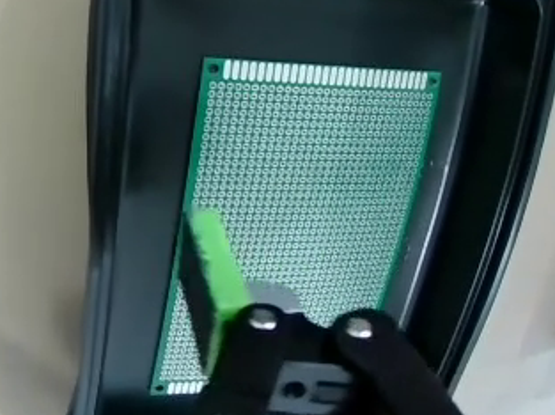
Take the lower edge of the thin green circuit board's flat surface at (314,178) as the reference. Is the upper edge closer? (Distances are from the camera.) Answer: yep
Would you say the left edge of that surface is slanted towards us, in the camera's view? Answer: yep
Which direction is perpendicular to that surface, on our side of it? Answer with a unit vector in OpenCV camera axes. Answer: (0.35, 0.45, -0.82)
